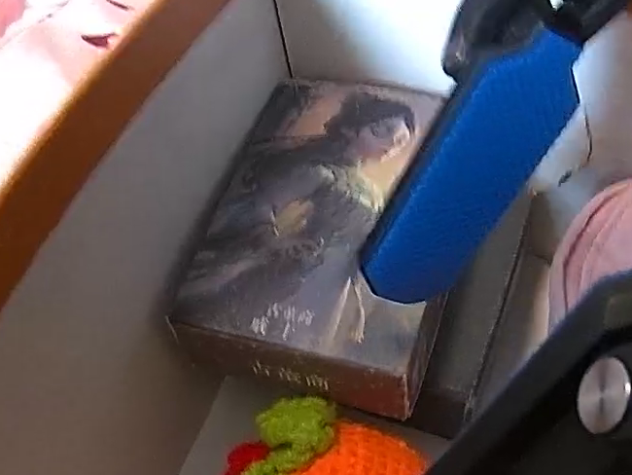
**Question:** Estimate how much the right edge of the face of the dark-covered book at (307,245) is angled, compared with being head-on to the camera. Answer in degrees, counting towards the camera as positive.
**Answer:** 10

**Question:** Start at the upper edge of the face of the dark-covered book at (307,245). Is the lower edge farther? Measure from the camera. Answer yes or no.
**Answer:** No

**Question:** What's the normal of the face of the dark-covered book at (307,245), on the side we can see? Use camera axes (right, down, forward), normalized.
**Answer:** [-0.13, -0.61, -0.78]

